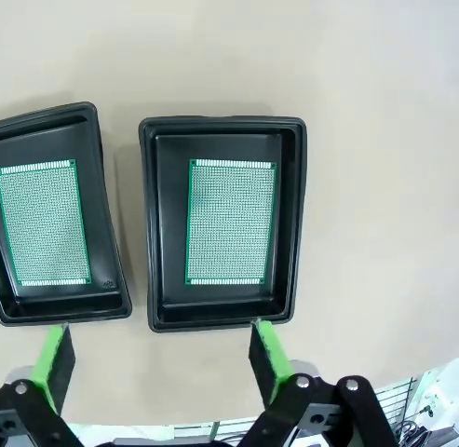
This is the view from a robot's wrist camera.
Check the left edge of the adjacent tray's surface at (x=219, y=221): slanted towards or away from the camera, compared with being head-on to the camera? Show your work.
Normal (right, down, forward): [0.20, 0.26, -0.94]
Result: towards
